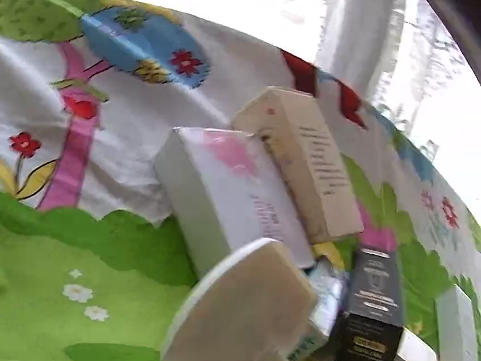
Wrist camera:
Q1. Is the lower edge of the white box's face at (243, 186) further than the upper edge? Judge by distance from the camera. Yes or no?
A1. no

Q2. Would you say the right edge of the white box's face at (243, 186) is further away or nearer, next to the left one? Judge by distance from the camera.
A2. further away

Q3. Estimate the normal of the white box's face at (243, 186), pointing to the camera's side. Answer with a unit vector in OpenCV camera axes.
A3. (0.57, -0.51, -0.64)

